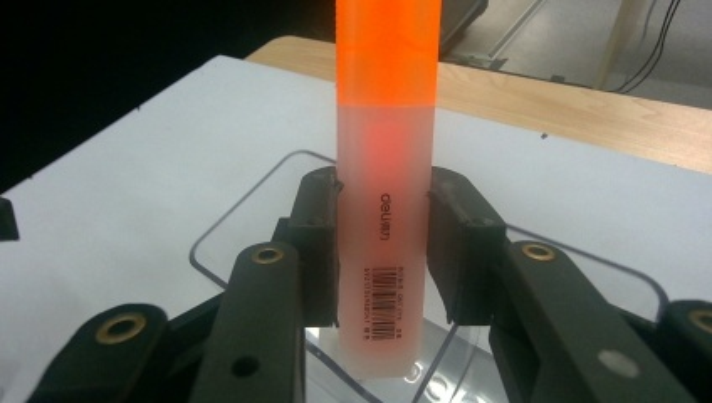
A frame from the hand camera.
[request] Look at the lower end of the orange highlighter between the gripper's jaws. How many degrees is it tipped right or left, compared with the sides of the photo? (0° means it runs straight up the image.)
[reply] 3 degrees left
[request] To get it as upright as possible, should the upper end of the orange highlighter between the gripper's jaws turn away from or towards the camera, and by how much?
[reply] turn it 36 degrees towards the camera
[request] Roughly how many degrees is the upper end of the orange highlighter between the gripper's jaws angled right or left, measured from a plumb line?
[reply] 15 degrees right
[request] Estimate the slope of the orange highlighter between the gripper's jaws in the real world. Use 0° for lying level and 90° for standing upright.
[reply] 52 degrees
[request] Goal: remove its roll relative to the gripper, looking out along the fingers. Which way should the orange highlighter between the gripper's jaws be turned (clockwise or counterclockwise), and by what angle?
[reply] turn it 1 degree counterclockwise
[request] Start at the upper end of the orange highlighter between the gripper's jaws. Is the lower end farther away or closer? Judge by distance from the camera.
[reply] farther away
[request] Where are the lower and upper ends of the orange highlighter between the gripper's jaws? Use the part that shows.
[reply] (377, 380) and (394, 0)
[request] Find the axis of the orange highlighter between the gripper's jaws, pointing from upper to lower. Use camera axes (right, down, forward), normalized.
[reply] x=-0.03, y=0.98, z=0.20
